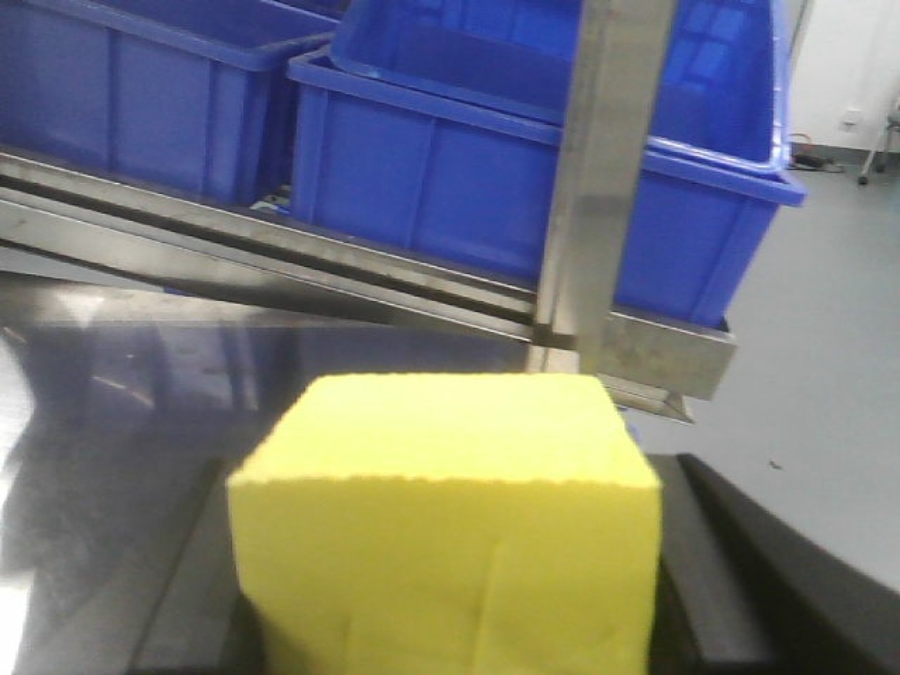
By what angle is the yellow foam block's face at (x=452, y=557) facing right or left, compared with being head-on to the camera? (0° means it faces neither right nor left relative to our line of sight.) Left by 3°
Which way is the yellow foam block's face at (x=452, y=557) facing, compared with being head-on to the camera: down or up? Down
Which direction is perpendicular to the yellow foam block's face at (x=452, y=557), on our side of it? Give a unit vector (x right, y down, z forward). [-0.04, 0.38, -0.92]
